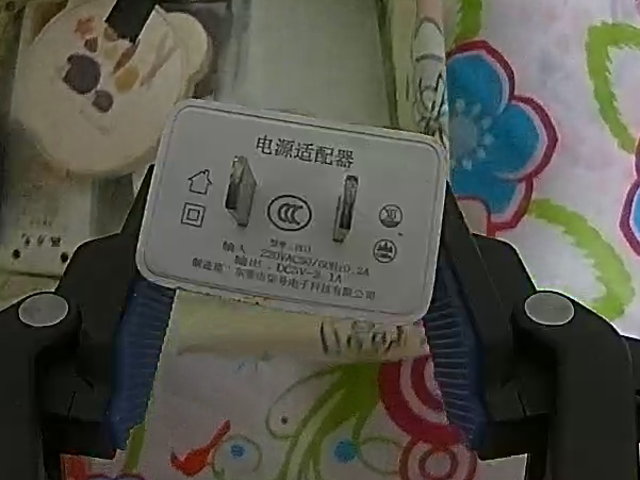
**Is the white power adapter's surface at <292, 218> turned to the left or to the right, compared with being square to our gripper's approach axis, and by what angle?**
to the left by 6°

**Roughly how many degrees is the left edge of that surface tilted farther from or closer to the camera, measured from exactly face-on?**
farther from the camera by 5°

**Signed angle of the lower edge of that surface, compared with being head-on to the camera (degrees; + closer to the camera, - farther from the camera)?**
6

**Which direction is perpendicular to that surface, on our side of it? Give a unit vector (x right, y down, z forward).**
(-0.04, -0.07, -1.00)

